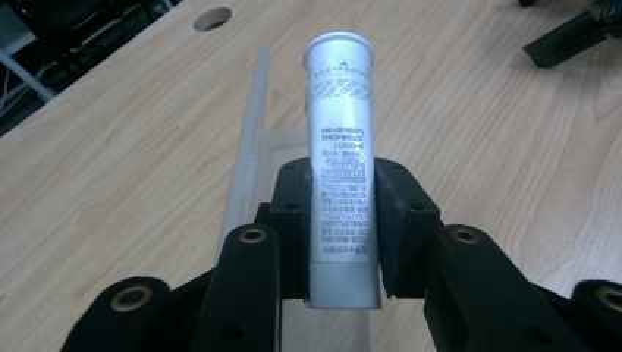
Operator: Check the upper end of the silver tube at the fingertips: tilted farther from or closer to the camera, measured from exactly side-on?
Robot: Farther from the camera
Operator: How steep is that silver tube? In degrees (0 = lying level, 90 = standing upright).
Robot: 17°
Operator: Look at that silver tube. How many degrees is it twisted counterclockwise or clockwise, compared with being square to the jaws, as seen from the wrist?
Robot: 0°
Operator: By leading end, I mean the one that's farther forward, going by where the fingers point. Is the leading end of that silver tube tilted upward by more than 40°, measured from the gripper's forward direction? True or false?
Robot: True
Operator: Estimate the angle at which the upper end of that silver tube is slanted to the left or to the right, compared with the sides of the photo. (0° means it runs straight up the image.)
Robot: To the left by 1°
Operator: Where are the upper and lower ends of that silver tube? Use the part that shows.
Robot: (x=339, y=32) and (x=344, y=309)
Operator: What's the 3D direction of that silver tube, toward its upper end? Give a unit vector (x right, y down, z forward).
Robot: (0.01, -0.96, 0.28)
